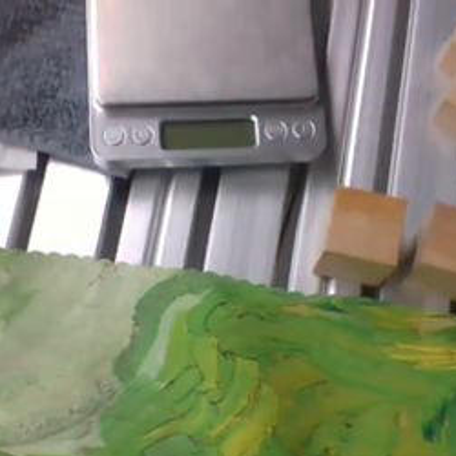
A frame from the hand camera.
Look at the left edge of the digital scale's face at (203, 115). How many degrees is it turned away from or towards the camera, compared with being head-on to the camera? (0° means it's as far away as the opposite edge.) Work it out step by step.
Normal (right, down, forward): [0.10, -0.22, -0.97]
Result: Towards the camera by 4°.

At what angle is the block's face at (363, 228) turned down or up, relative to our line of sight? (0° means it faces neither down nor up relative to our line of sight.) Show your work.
Normal (right, down, forward): [0.03, -0.34, -0.94]
Result: Up by 20°.

